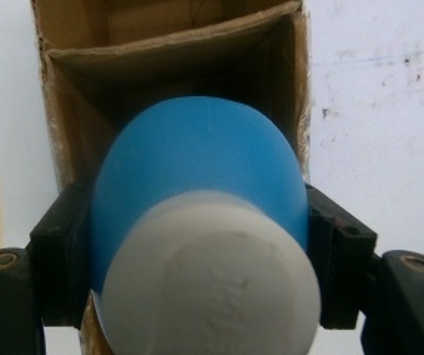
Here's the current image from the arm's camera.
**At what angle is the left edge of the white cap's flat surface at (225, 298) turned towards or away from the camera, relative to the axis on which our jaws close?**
2° away

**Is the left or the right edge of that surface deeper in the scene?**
right

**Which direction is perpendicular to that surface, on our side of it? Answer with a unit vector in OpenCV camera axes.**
x=0.14, y=0.06, z=-0.99

